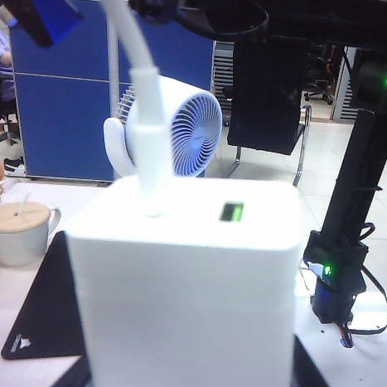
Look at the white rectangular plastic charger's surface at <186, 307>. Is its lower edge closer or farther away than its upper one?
Farther away
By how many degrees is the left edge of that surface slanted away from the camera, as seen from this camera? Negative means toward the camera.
15
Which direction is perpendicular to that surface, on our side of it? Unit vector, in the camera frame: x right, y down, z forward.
[-0.20, 0.39, -0.90]
